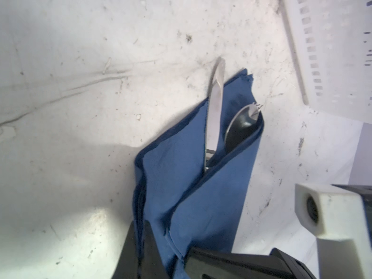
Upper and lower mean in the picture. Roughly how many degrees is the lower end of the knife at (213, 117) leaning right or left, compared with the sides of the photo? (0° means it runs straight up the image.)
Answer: 7 degrees left.
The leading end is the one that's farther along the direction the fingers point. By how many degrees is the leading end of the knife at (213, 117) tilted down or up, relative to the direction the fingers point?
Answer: 65 degrees up.
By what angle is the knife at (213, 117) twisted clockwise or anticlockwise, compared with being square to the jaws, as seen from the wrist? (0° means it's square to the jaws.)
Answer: 8 degrees clockwise.
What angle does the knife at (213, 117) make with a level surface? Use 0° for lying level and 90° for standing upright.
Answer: 3 degrees.
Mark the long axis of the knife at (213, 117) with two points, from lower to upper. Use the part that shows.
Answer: (206, 172) and (221, 58)
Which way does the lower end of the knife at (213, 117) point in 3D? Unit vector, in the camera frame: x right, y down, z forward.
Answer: (-0.13, 0.99, -0.01)
